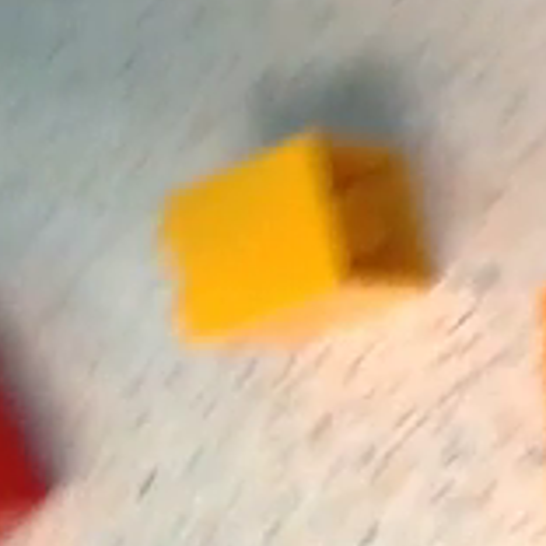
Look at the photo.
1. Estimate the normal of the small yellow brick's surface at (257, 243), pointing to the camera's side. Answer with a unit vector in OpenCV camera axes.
(-0.64, -0.04, -0.77)
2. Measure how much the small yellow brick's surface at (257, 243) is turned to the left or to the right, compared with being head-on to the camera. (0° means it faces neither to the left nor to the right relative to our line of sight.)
40 degrees left.
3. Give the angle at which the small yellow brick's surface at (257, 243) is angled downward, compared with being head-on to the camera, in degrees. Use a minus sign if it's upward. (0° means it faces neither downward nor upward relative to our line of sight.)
-5
